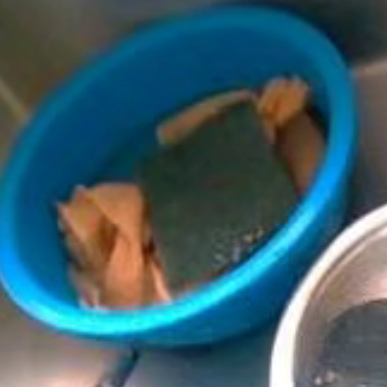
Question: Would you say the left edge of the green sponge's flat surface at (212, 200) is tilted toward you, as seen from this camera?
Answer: No

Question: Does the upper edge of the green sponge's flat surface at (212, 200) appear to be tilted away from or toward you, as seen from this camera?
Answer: Away

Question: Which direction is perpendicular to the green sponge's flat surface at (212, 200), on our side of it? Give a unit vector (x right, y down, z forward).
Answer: (-0.48, -0.57, -0.66)

